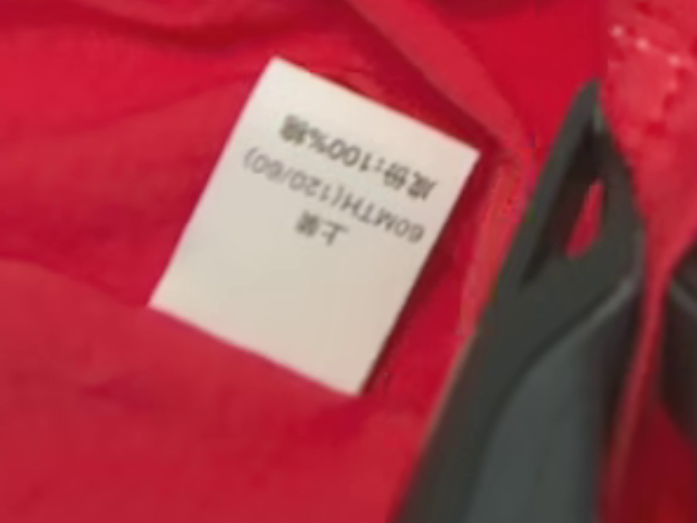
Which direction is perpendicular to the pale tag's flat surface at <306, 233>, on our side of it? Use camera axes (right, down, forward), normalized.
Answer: x=-0.23, y=0.20, z=-0.95
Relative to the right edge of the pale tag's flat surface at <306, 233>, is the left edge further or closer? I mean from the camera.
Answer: further
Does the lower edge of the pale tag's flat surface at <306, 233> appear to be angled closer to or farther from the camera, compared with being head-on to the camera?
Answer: farther
